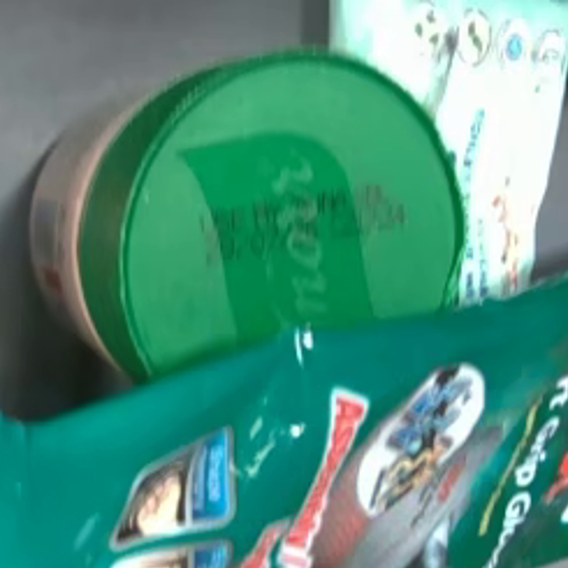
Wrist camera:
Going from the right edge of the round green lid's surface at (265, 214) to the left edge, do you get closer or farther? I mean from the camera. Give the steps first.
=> Normal (right, down, forward): (0.42, 0.10, -0.90)
Result: closer
